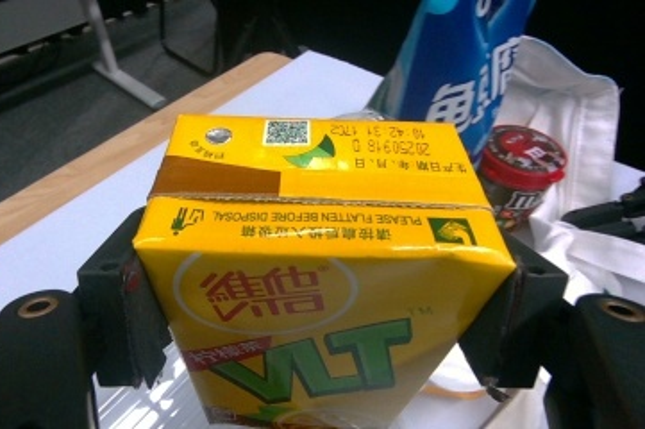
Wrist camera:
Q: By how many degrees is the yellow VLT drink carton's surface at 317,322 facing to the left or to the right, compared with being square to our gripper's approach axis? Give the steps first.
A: Normal (right, down, forward): x=0.06, y=0.66, z=-0.75
Fingers: x=-0.14, y=-0.30, z=0.94
Result: 3 degrees left
